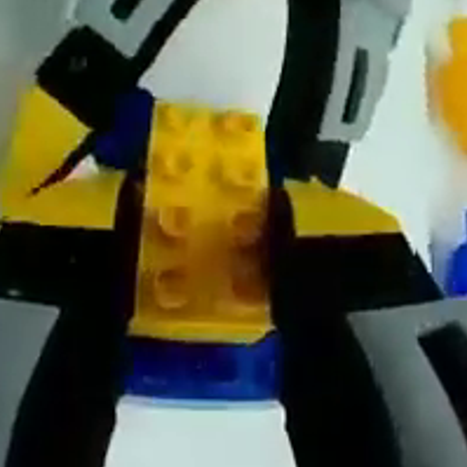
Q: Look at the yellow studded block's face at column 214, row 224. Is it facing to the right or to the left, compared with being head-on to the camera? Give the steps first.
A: Normal (right, down, forward): [0.22, -0.43, -0.87]
Result: Right
